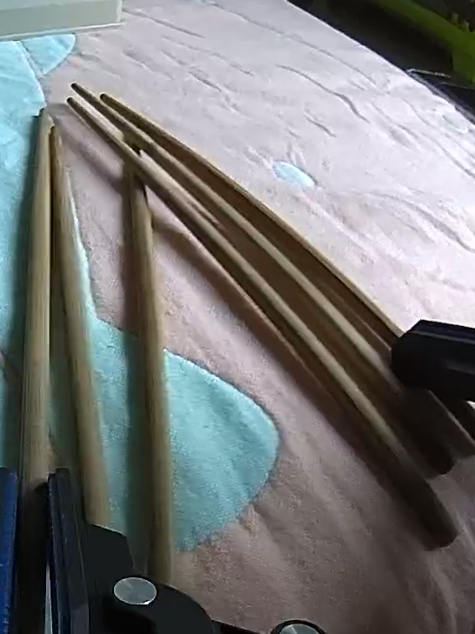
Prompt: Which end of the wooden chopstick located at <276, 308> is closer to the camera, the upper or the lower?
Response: The lower end.

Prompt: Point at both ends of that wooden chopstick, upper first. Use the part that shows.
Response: <68, 100> and <449, 541>

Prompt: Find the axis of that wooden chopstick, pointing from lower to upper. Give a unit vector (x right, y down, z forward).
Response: (-0.59, -0.70, 0.40)

